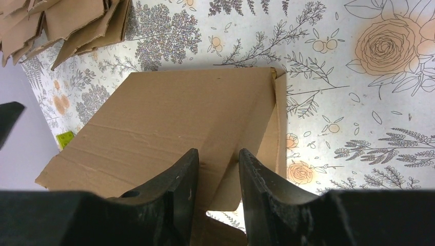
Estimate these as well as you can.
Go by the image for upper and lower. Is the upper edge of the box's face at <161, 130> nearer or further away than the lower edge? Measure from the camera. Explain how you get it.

Normal (right, down, forward): x=-0.37, y=-0.63, z=-0.68
Result: Further away

